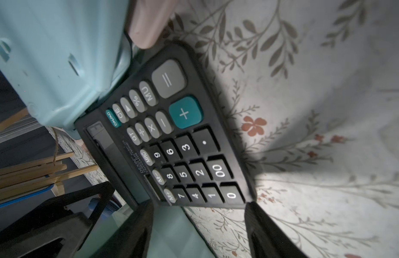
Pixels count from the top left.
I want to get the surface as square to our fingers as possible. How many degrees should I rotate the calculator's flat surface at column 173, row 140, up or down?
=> turn it up by 2 degrees
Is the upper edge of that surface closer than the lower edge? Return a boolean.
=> true
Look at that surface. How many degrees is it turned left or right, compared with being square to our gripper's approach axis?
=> left by 24 degrees
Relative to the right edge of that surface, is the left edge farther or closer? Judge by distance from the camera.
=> farther
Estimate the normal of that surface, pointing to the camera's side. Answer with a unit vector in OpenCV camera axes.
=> x=-0.43, y=0.45, z=-0.79
